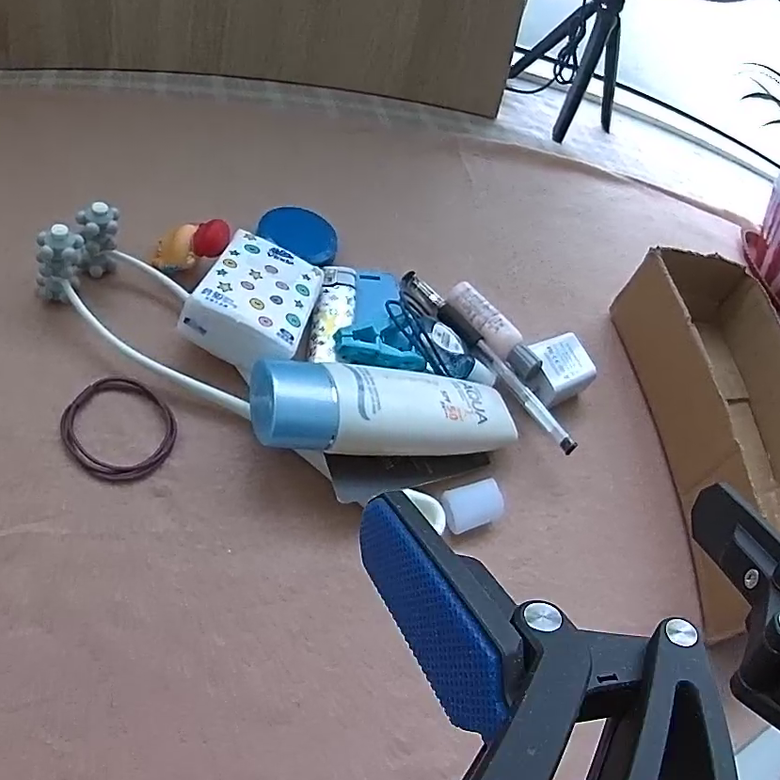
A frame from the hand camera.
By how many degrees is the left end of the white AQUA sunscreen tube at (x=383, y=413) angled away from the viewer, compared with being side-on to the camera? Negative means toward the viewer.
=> -33
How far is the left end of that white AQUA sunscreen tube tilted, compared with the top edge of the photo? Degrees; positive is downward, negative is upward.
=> -6
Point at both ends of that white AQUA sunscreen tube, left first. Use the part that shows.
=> (x=247, y=398) and (x=518, y=424)
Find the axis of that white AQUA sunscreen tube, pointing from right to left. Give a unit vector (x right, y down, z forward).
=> x=-0.85, y=-0.10, z=-0.52
